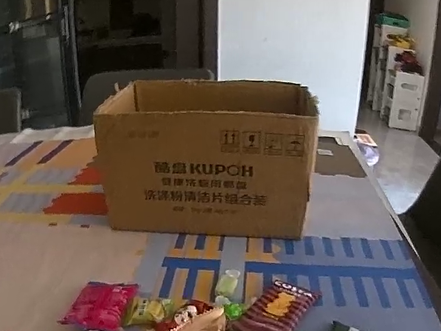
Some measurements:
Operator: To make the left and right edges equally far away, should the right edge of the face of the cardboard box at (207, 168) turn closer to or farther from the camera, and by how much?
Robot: Turn it 10 degrees farther from the camera.
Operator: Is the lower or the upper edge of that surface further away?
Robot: Lower.
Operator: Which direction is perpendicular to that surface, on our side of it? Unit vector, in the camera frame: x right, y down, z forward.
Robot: x=-0.12, y=0.45, z=-0.89
